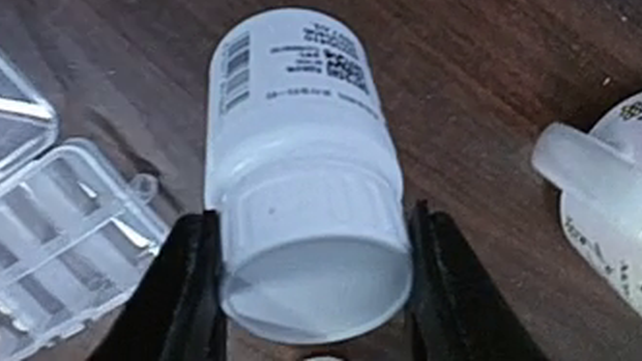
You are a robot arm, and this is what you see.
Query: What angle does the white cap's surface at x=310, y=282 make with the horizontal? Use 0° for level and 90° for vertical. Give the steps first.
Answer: Normal (right, down, forward): [0.14, 0.60, -0.79]
Up: [0.13, 0.42, -0.90]
Result: 12°
